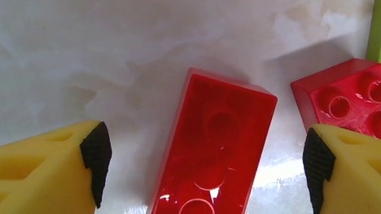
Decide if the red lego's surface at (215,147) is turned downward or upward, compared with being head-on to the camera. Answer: downward
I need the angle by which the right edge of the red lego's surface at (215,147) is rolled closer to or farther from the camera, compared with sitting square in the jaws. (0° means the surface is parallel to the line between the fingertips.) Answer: farther from the camera by 5°
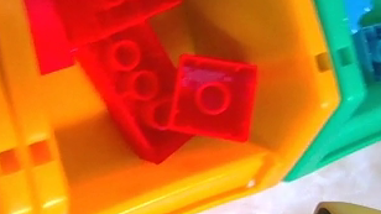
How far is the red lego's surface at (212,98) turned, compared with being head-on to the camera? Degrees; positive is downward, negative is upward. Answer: -1
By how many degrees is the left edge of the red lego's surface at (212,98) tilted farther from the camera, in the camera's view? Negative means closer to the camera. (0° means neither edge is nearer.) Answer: -4
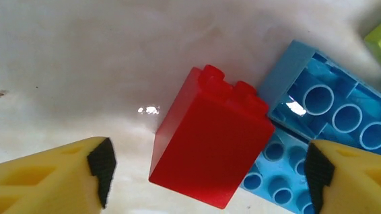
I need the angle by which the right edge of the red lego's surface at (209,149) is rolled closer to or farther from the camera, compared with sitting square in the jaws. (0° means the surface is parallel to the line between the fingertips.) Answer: farther from the camera by 5°
